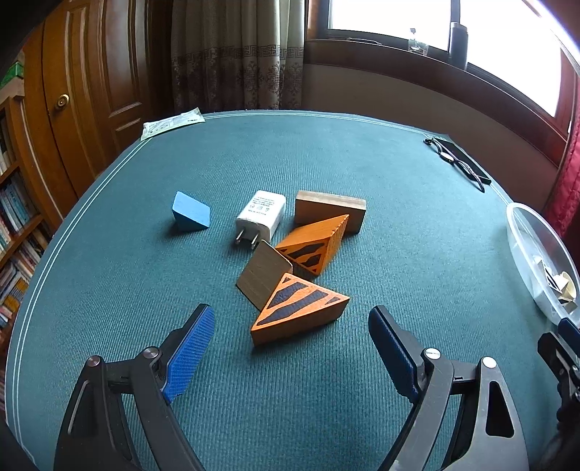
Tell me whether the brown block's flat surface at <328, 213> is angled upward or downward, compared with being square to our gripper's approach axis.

down

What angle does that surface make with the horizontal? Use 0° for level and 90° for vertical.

86 degrees

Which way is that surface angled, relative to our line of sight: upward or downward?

down

